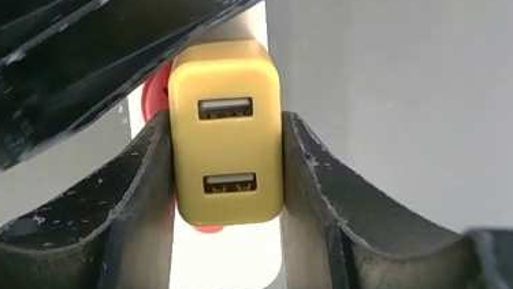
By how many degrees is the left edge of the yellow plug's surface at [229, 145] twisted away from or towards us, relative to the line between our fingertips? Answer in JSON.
{"direction": "towards", "degrees": 3}

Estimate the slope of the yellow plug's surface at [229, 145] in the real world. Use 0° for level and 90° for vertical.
7°

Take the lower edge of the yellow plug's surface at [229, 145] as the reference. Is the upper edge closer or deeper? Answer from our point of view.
Closer

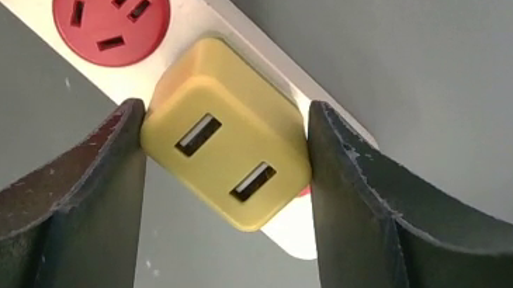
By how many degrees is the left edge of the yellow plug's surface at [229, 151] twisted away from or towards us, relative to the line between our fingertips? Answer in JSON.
{"direction": "towards", "degrees": 1}

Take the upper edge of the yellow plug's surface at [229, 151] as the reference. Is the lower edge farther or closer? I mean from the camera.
Farther

